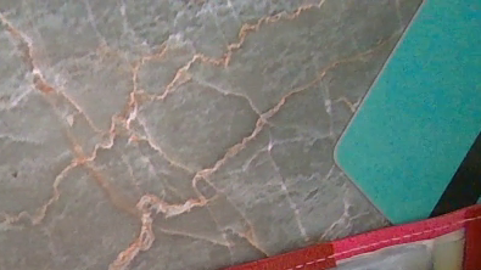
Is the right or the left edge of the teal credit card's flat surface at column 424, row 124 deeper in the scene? Right
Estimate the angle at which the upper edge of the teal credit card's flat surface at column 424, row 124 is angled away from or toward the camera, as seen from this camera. 3° away
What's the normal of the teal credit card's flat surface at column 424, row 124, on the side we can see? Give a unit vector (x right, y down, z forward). x=0.62, y=-0.07, z=-0.78
